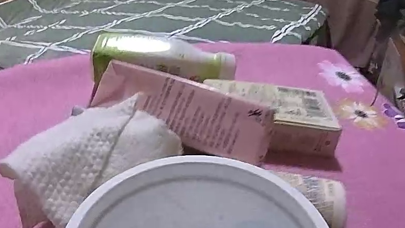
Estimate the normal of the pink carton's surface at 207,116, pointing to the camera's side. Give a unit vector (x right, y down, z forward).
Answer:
[-0.25, -0.23, -0.94]
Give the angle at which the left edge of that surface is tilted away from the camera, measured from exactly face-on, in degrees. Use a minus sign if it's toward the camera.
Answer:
14
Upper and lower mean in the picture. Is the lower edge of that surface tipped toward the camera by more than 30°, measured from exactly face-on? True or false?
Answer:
False.
